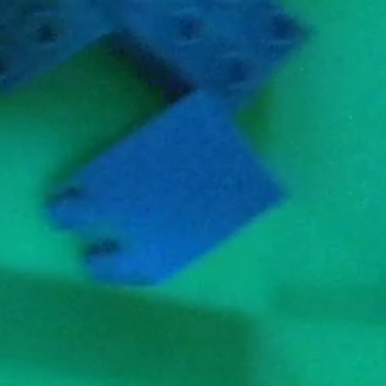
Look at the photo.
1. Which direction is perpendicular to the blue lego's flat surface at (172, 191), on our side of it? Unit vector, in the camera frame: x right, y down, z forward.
[0.39, -0.09, -0.92]
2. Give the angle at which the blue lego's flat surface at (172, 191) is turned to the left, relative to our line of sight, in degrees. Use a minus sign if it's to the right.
-22
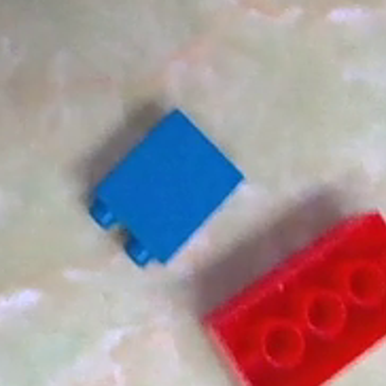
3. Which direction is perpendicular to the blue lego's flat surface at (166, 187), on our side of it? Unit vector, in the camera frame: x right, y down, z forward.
[0.22, -0.06, -0.97]
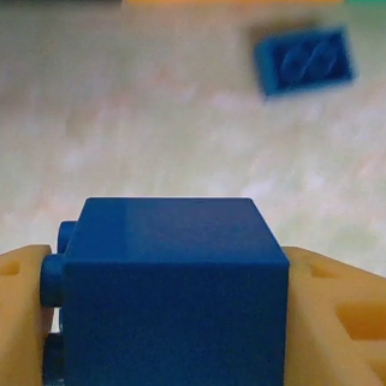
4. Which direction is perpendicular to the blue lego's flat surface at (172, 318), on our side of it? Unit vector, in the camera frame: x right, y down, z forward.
[0.10, 0.33, -0.94]
